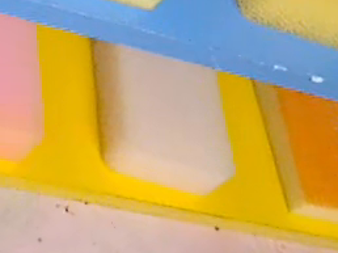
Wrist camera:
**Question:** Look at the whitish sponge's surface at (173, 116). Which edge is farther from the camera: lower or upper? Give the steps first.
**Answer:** Normal (right, down, forward): [0.55, -0.44, -0.71]
Result: the upper edge

